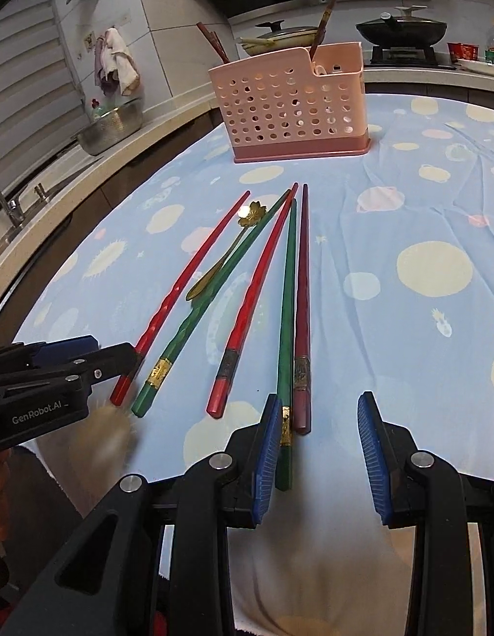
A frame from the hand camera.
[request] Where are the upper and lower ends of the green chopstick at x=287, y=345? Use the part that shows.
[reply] x=293, y=200 and x=285, y=490
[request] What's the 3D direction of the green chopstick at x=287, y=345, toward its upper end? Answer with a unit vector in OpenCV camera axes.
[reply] (0.11, -0.77, 0.63)
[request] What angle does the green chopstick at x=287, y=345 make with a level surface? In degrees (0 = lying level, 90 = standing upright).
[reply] 1 deg.
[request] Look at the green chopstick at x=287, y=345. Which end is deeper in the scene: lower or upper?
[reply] Upper.
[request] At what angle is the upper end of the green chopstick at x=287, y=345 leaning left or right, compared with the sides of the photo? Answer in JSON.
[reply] {"direction": "right", "degrees": 2}
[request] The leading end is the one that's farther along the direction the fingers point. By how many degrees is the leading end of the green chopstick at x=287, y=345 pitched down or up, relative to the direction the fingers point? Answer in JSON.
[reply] {"direction": "up", "degrees": 37}
